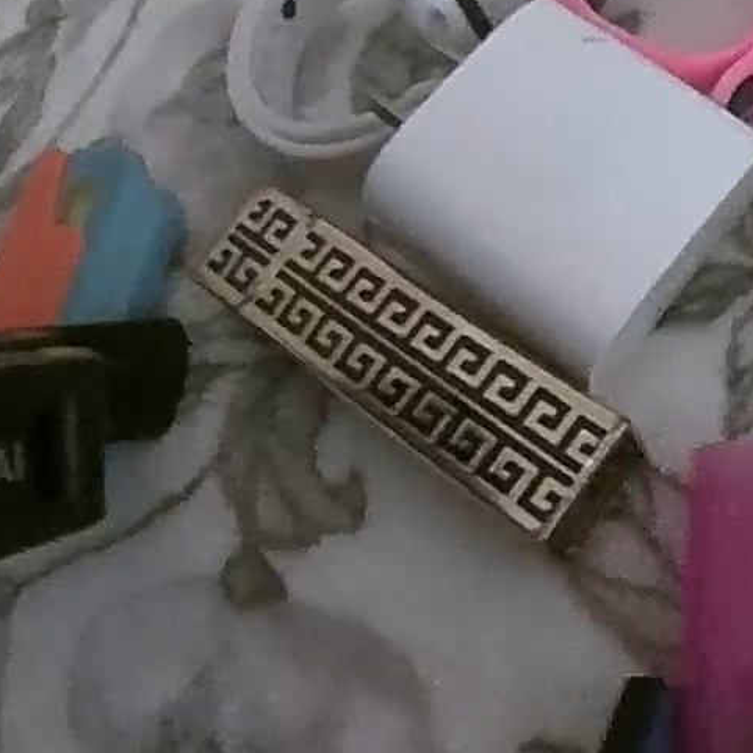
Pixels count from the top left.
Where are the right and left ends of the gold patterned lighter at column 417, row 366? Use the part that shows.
column 613, row 504 and column 227, row 225
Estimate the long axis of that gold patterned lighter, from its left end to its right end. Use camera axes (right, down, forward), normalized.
(0.67, 0.49, -0.55)
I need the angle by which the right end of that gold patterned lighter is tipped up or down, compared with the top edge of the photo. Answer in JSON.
{"direction": "down", "degrees": 36}
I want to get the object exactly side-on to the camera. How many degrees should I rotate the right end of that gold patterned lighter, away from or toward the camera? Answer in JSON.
{"turn": "away", "degrees": 34}
